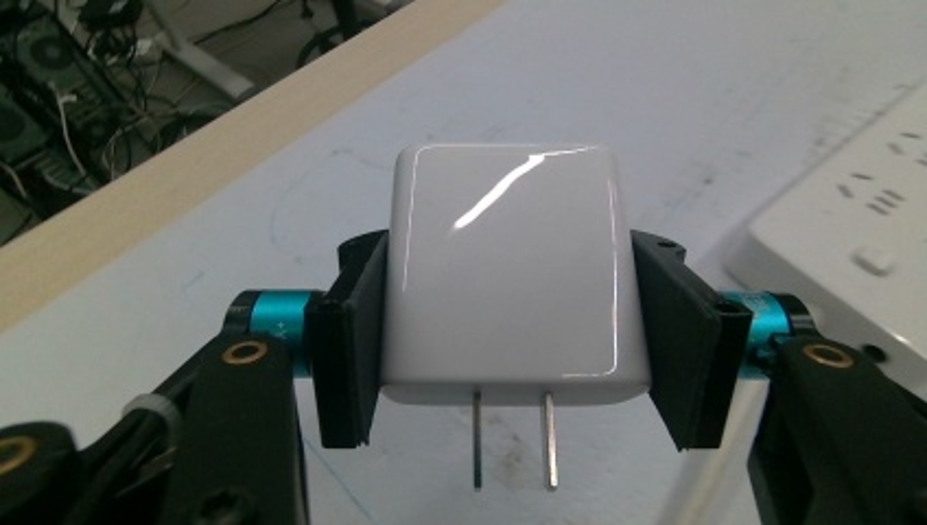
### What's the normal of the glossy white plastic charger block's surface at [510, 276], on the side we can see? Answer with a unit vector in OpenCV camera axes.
(0.00, -0.40, -0.92)

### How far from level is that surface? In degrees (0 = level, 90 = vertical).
10°

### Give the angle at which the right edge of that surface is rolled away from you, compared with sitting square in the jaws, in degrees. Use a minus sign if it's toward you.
0

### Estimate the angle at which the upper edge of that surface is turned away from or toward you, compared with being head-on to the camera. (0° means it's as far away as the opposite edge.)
22° away

